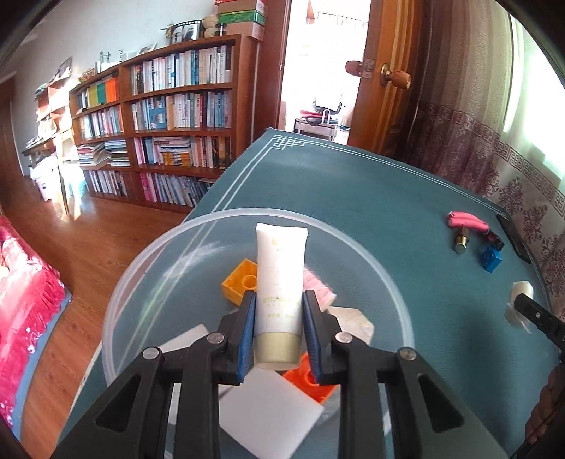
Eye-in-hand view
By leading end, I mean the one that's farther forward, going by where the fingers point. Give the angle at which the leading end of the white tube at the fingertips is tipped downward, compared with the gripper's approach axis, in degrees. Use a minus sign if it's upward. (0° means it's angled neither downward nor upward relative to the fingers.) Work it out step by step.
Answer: Ends: upper x=282, y=224; lower x=275, y=370
Axis, lower to upper (right, down, forward): (0.04, -0.89, 0.46)
Fingers: (-0.03, -0.21, 0.98)
Result: -50
